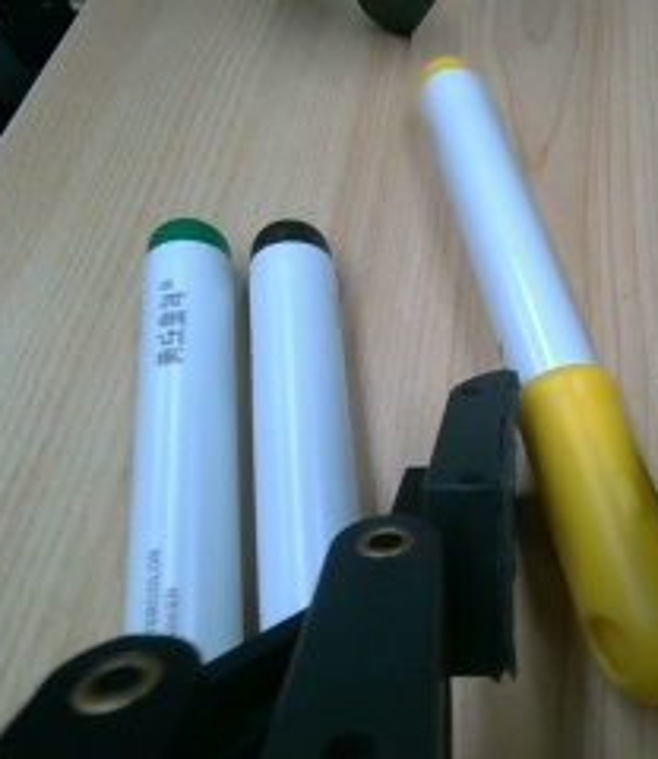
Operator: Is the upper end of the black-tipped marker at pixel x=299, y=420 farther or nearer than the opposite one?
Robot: Farther.
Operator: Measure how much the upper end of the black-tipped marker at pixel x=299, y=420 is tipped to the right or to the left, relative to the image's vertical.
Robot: 1 deg left.
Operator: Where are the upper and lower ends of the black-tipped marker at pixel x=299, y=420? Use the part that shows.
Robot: x=295, y=222 and x=305, y=623
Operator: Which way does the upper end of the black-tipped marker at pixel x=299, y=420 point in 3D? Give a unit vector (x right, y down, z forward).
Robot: x=-0.04, y=-0.83, z=0.55
